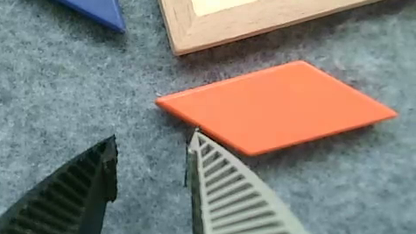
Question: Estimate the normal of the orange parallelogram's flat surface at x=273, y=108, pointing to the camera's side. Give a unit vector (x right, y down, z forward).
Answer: [0.15, -0.05, -0.99]

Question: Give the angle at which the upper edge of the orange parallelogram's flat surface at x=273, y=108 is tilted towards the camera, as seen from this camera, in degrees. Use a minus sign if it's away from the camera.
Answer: -5

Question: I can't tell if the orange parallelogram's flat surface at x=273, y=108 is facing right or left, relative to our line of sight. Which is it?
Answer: right

